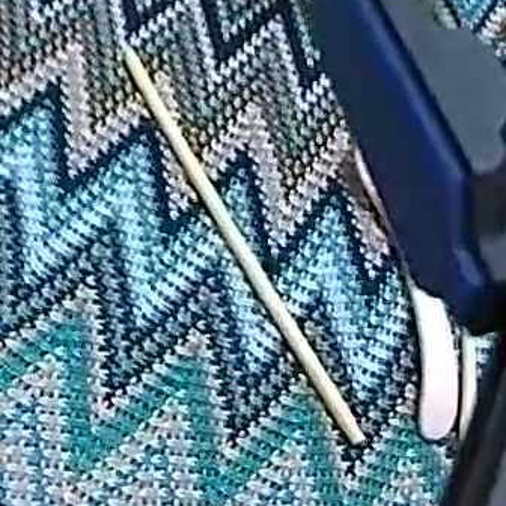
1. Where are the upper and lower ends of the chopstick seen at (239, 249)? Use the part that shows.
(121, 46) and (361, 445)
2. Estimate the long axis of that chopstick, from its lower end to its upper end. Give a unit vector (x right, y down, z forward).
(-0.48, -0.82, 0.30)
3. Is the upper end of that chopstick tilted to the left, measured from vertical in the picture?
yes
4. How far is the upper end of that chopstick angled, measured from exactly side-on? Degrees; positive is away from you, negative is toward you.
19
